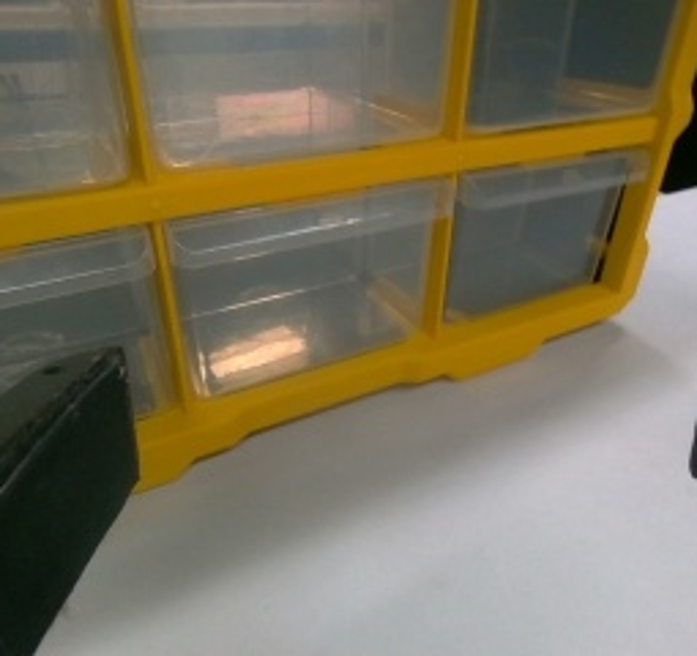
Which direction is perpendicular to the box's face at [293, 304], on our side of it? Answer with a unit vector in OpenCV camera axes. x=0.48, y=0.46, z=-0.75
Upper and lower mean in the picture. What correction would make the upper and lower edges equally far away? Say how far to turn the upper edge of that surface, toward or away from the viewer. Turn it 28 degrees away from the viewer.
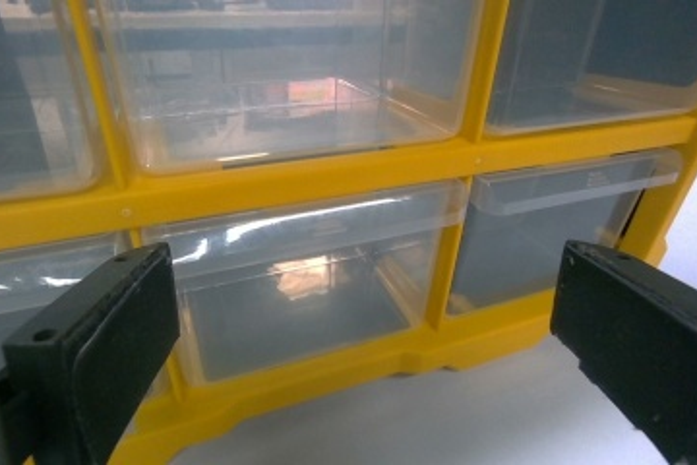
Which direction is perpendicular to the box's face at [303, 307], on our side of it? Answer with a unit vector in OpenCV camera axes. x=0.39, y=0.44, z=-0.81
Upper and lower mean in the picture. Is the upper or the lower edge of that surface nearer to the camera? The upper edge.
